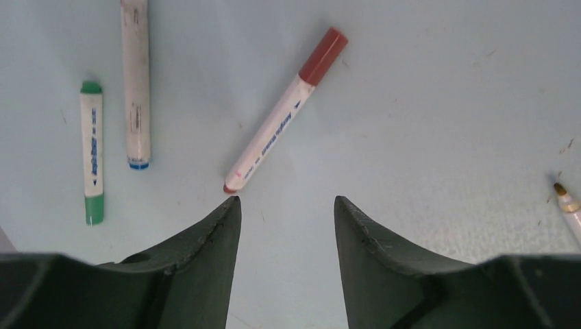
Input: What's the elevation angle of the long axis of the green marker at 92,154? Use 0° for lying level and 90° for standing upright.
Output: 0 degrees
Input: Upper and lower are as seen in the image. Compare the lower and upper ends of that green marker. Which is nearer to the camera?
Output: upper
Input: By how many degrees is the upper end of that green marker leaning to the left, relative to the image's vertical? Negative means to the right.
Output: 2
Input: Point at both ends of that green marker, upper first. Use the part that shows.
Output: 90,82 and 95,224
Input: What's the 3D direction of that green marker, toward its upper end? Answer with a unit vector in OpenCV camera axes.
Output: (0.25, -0.88, -0.41)
